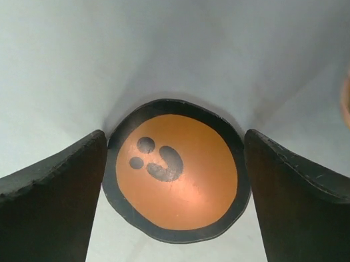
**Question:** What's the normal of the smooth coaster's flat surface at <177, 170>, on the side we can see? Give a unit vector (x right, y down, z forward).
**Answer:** (-0.02, 0.40, -0.91)

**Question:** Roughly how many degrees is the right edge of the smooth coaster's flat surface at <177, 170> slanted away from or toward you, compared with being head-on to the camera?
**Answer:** Toward by 1 deg

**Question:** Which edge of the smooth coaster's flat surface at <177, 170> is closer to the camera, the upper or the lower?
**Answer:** Upper

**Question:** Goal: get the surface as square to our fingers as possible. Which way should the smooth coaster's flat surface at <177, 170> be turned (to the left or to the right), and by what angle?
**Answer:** Turn it right by 1 deg

